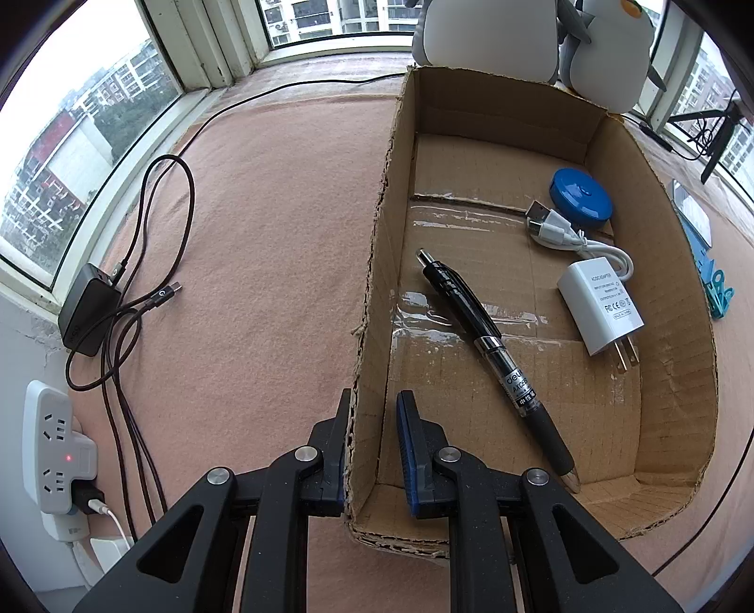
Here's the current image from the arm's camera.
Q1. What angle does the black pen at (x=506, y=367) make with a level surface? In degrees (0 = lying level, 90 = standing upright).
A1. 2°.

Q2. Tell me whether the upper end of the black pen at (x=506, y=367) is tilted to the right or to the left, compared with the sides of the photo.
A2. Left.

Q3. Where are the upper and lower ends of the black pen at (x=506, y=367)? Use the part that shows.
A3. (x=421, y=247) and (x=576, y=493)

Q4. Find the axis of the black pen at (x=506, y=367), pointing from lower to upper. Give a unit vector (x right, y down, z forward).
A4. (-0.50, -0.80, 0.34)

